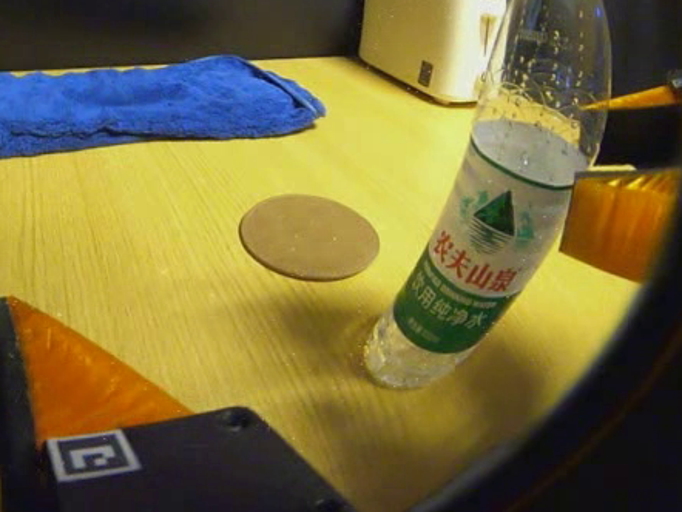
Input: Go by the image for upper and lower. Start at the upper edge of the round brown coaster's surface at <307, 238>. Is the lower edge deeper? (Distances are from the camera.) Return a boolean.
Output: false
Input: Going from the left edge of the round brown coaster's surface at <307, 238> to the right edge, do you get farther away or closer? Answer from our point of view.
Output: farther away
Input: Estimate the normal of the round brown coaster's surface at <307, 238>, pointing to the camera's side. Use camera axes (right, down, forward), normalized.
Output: x=0.25, y=-0.78, z=-0.58
